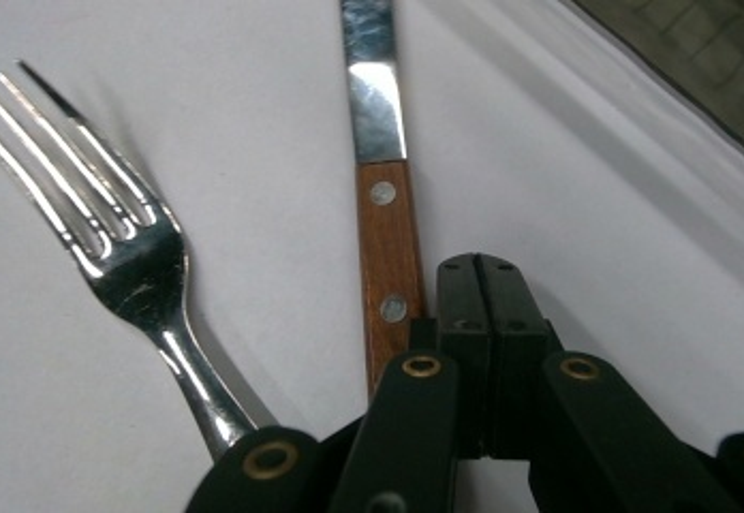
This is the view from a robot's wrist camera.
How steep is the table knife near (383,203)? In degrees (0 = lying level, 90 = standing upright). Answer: 2 deg
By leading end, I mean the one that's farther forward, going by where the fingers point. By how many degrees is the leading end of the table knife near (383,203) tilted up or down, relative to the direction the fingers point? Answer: 55 deg up
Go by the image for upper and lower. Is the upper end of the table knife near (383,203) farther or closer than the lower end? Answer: farther
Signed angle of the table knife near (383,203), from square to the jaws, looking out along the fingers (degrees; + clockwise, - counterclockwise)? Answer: -7
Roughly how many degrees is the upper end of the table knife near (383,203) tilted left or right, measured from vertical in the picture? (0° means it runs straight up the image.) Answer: 4 deg left
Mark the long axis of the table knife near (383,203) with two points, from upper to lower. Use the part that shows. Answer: (368,0) and (398,389)
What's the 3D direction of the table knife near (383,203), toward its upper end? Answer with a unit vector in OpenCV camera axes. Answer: [-0.06, -0.95, 0.31]
